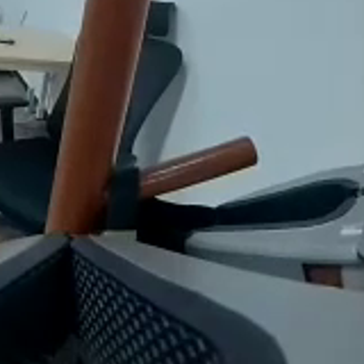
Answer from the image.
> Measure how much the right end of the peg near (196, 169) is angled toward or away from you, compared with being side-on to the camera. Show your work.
Ends: right (256, 149); left (137, 186)
Axis, left to right (right, down, forward): (0.95, -0.28, -0.10)
Result: 3° toward
